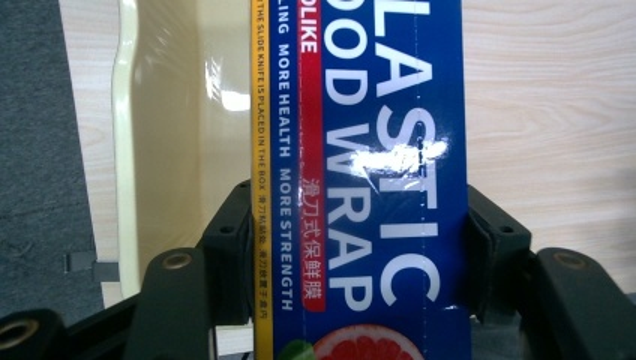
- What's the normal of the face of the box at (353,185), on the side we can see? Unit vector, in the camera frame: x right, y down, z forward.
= x=0.08, y=-0.06, z=-0.99
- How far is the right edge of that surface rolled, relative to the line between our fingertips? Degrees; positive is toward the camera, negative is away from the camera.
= -5
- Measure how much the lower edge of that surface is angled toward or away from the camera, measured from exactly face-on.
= Toward by 3°.
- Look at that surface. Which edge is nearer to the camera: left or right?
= Left.
